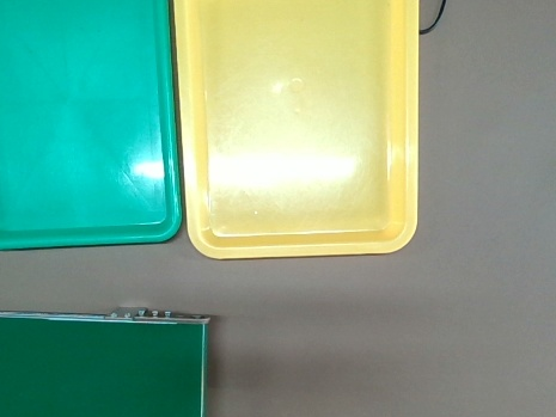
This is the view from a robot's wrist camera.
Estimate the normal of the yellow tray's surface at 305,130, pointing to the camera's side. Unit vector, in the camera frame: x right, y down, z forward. (0.02, -0.02, -1.00)
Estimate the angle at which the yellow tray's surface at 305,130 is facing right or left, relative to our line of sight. Right by 5°
